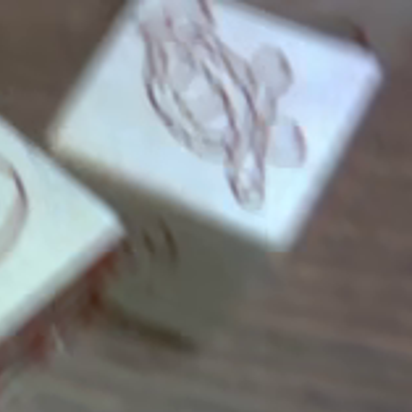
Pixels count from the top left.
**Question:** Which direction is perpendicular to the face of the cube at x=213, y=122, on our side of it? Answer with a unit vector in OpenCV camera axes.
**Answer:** x=0.30, y=-0.52, z=-0.80

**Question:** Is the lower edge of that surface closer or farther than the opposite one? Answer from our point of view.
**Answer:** Closer.

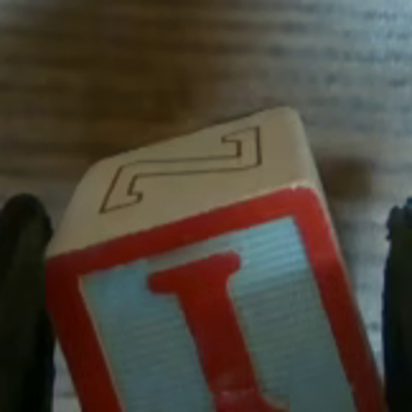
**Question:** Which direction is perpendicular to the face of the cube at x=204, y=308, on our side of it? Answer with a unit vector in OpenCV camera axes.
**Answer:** x=-0.01, y=0.28, z=-0.96

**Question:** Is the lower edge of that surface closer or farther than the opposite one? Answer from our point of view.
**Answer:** Farther.

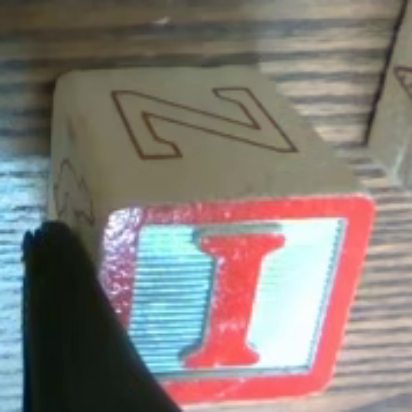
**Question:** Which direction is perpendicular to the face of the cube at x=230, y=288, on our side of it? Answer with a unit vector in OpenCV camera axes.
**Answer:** x=0.32, y=0.54, z=-0.78

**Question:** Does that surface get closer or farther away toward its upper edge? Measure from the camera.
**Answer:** Closer.

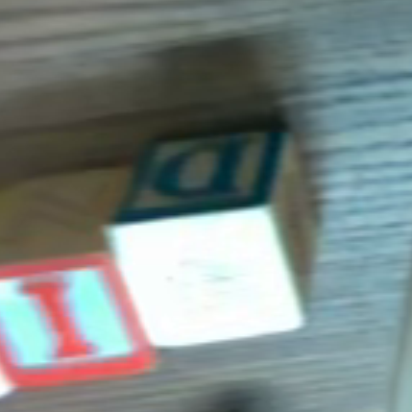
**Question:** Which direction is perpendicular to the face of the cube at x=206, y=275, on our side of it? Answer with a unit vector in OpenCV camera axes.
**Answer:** x=-0.18, y=0.57, z=-0.80

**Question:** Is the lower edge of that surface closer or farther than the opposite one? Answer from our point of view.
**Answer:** Farther.

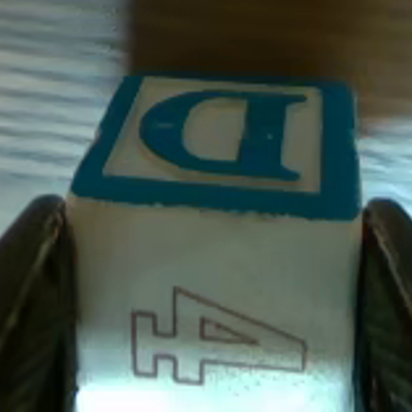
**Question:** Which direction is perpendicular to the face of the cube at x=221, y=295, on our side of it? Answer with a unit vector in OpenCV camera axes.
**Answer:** x=-0.14, y=0.44, z=-0.89

